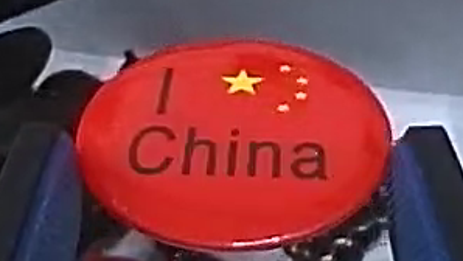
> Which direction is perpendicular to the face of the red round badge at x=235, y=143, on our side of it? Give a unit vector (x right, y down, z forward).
x=-0.01, y=-0.51, z=-0.86
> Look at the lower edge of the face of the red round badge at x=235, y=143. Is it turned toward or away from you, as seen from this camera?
Toward me.
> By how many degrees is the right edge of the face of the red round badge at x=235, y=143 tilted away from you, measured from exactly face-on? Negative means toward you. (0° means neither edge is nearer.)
0
